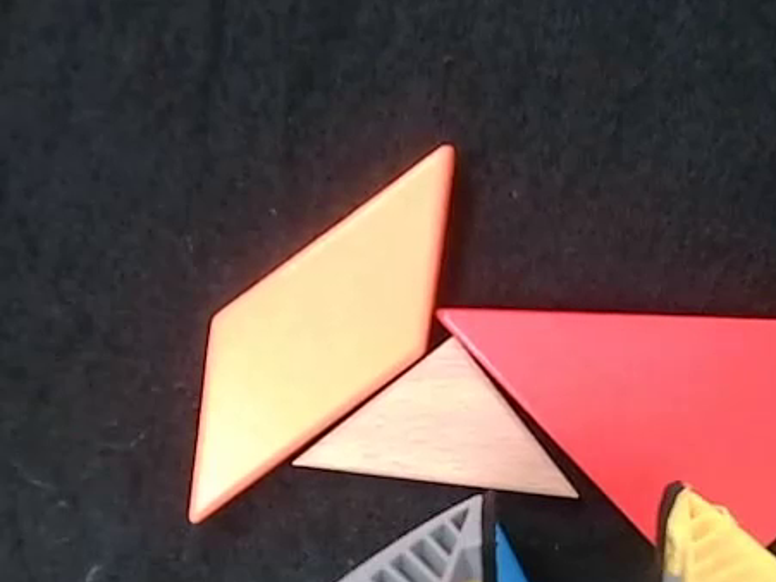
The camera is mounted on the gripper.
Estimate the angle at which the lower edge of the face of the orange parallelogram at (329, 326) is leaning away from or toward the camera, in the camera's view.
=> toward the camera by 3°
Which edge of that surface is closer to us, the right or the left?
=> the right edge
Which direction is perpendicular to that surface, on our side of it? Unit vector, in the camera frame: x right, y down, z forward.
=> (-0.12, -0.10, -0.99)
